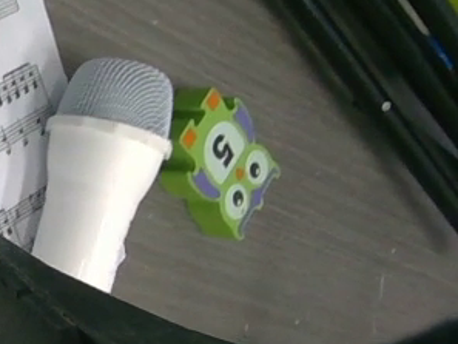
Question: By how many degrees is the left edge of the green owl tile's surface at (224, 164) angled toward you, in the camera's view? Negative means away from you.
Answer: 56

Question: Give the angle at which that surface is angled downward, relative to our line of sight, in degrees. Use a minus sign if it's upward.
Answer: 4

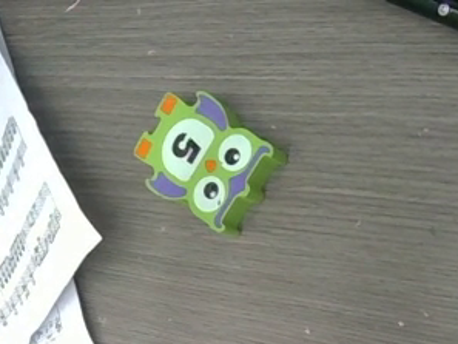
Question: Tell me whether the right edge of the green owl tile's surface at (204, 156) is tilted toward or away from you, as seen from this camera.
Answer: toward me

